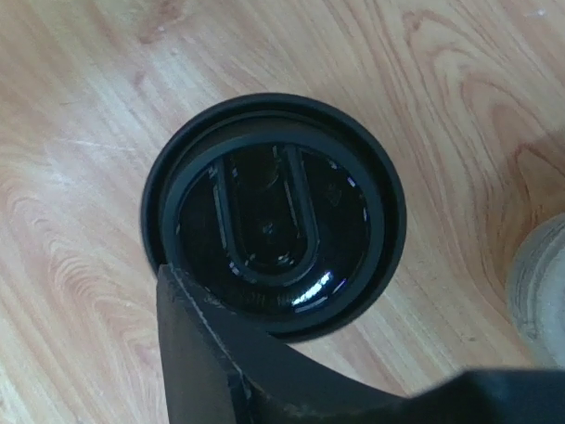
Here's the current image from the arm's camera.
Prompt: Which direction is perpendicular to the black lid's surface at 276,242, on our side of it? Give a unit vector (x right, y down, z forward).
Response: [0.13, 0.17, -0.98]

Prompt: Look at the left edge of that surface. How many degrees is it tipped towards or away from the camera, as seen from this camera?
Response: towards by 7 deg

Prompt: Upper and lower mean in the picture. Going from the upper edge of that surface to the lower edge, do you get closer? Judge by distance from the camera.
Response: no

